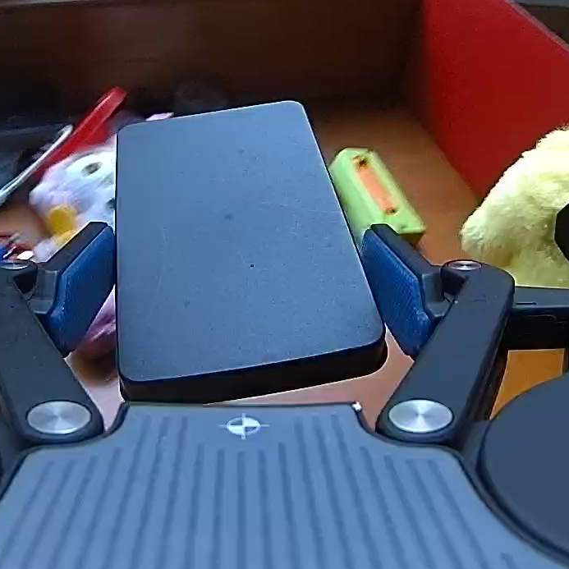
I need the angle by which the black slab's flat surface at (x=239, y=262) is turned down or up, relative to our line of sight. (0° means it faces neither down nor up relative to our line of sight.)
39 deg up
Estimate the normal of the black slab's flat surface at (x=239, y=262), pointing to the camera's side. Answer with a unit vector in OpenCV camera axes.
x=-0.02, y=-0.60, z=-0.80
